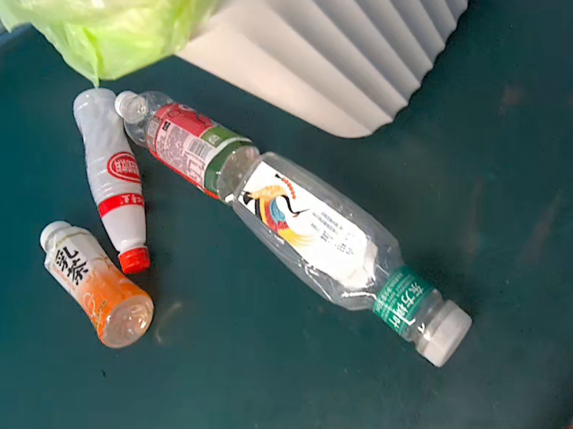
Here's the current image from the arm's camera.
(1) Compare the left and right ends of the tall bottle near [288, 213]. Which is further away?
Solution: Left
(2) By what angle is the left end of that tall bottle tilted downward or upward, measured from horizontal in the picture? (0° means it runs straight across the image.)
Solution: 37° up
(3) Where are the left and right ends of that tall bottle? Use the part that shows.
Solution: [122, 88] and [460, 342]
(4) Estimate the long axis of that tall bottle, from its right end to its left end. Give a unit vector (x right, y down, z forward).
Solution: [-0.71, -0.50, 0.49]
